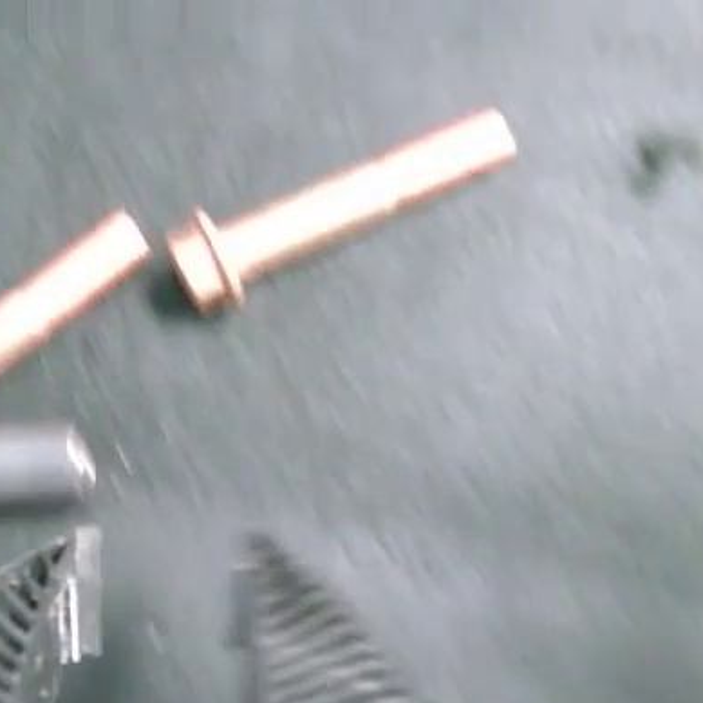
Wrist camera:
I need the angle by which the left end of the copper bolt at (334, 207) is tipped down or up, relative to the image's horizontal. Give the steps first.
Ends: left (179, 277); right (509, 127)
Result: 25 degrees down

